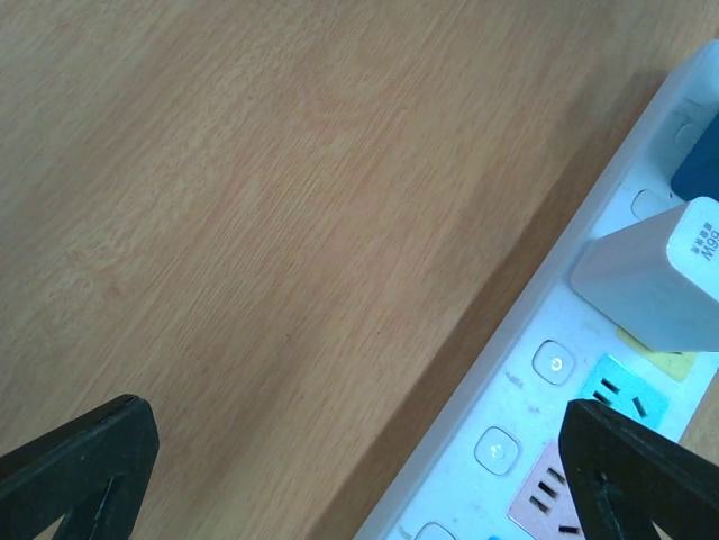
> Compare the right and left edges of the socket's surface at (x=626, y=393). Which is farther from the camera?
Right
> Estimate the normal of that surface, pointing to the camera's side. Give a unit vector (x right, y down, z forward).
[0.07, -0.17, -0.98]
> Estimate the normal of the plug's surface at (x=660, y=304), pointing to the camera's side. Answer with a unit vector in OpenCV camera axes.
[-0.62, 0.75, -0.21]
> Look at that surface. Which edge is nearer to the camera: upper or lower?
Upper
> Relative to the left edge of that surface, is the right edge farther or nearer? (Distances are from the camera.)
Nearer
